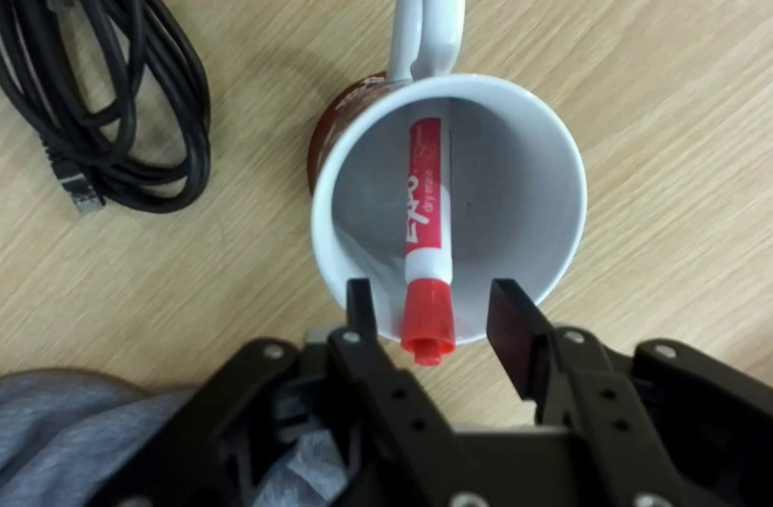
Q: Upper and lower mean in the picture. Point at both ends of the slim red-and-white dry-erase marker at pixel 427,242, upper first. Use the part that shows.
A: 425,118 and 428,365
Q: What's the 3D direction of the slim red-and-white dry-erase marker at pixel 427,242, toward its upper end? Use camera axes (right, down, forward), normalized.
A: (0.03, -0.89, 0.46)
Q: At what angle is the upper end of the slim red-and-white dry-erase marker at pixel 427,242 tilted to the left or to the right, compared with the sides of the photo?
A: to the left by 1 degree
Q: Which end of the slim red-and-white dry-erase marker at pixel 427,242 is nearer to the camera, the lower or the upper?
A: the lower end
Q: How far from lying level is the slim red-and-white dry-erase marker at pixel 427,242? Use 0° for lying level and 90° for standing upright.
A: 48 degrees
